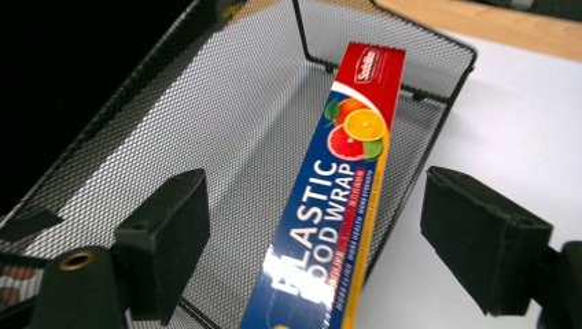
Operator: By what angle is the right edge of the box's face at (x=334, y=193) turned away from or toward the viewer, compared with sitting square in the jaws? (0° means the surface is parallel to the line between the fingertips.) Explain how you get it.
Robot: Normal (right, down, forward): [-0.07, -0.60, -0.80]
Line between the fingertips: [1.00, 0.01, 0.01]
Result: Toward by 4°.
